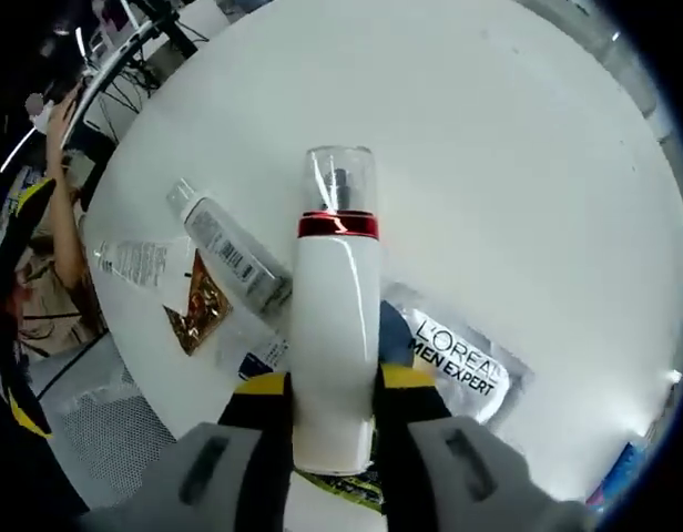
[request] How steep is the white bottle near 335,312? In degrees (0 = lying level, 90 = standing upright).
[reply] 2°
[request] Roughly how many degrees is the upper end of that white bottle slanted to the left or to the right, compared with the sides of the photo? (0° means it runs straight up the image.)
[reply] 2° right
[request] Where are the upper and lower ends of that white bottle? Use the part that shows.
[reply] 339,146 and 330,474
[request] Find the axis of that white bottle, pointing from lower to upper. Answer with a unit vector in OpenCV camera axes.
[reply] (0.02, -0.99, 0.14)
